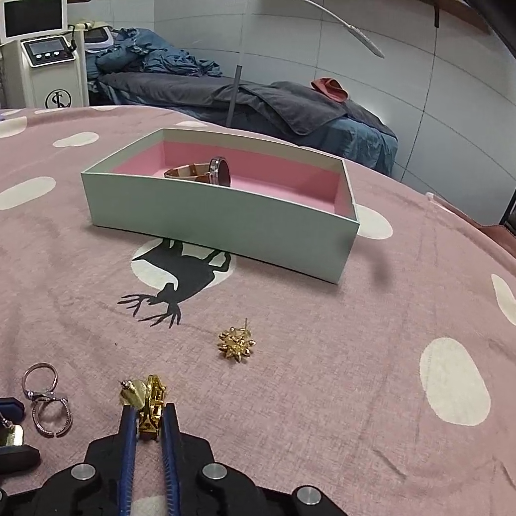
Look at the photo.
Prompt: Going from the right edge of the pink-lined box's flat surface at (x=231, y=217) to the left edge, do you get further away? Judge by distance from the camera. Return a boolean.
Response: true

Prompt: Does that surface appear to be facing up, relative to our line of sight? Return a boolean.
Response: false

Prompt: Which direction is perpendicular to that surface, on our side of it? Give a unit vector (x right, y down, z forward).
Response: (-0.21, 0.54, -0.81)

